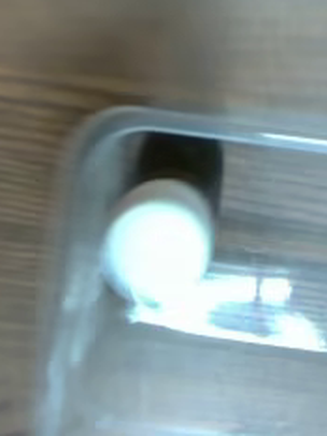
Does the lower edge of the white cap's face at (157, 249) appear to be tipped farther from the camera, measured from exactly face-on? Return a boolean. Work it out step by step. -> Normal (right, down, forward): (-0.13, 0.39, -0.91)
Result: True
